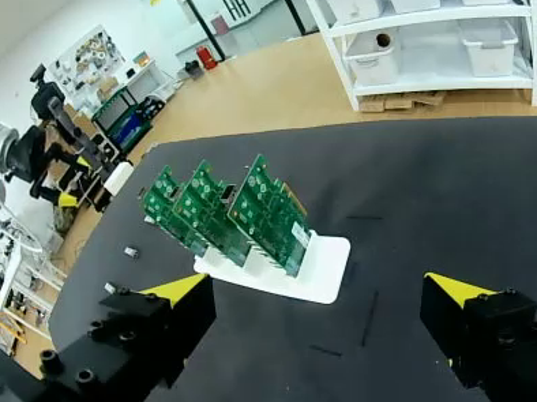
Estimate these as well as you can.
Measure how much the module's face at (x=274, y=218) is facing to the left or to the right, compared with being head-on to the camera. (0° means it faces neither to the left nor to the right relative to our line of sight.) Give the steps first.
Normal (right, down, forward): [0.79, 0.04, -0.61]
Result: 54 degrees to the right
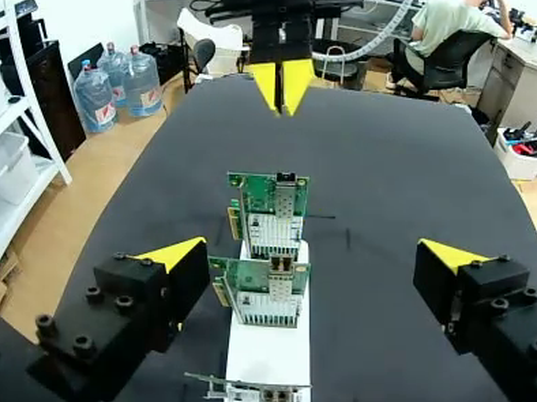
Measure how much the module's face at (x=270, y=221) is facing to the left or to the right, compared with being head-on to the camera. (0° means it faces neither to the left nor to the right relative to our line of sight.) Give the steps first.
Normal (right, down, forward): [-0.08, 0.73, -0.68]
Result: 6 degrees to the left
